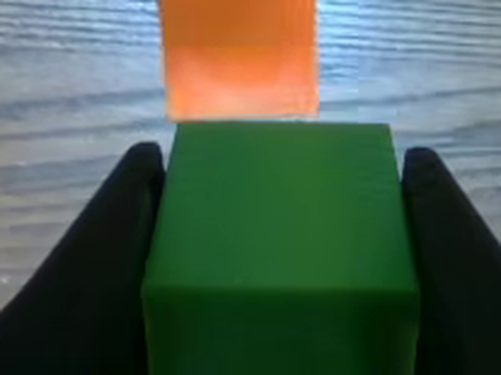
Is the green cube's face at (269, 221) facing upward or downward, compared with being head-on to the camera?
Up.
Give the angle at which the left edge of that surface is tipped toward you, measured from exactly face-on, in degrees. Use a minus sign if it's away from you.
-1
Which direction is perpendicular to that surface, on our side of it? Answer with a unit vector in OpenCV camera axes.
[-0.02, -0.70, -0.71]
